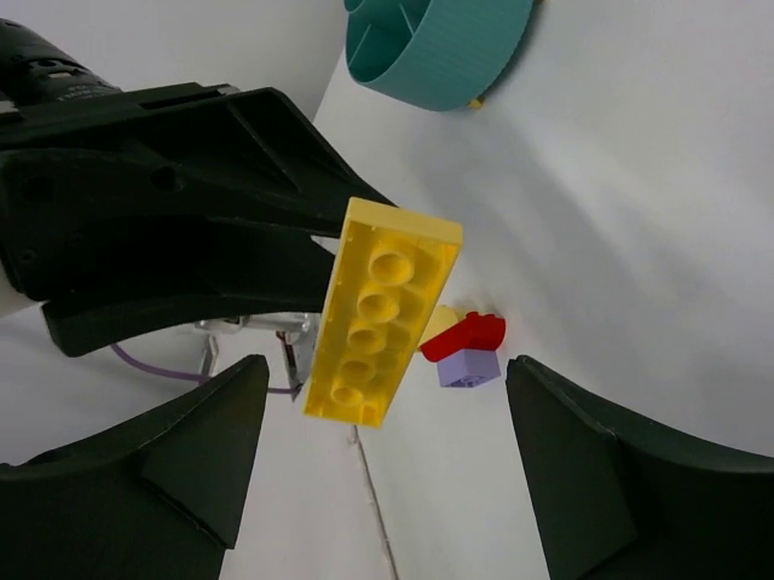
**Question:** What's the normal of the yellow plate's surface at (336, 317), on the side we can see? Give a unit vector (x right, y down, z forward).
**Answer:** (-0.05, 0.65, -0.76)

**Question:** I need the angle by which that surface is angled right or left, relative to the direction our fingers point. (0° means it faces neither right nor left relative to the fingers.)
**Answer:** left by 3°

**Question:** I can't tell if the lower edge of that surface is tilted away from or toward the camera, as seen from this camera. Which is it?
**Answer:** away

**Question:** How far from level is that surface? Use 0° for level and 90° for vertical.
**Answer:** 70°

